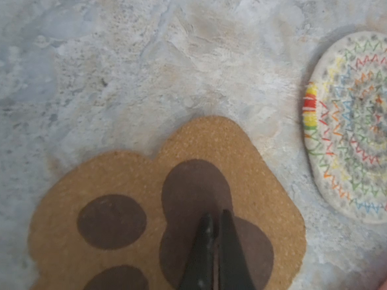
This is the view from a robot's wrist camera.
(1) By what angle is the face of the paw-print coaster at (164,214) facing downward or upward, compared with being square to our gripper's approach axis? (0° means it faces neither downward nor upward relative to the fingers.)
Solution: upward by 31 degrees
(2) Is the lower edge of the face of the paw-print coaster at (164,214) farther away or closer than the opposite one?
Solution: farther away
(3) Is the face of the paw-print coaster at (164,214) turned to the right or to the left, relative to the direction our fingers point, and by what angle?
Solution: to the right by 18 degrees
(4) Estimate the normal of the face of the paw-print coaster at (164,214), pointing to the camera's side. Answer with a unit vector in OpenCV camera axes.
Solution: (0.19, 0.12, -0.97)
